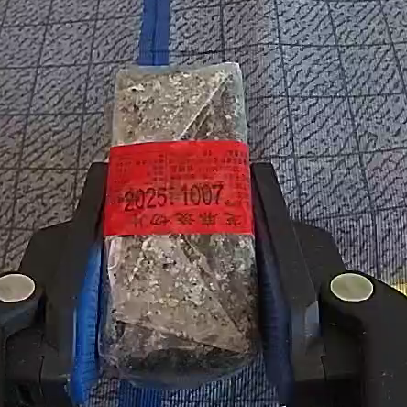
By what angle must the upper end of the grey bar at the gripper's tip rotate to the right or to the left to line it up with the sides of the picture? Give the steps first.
Ends: upper (175, 64); lower (180, 379)
Result: Turn it 1 deg right

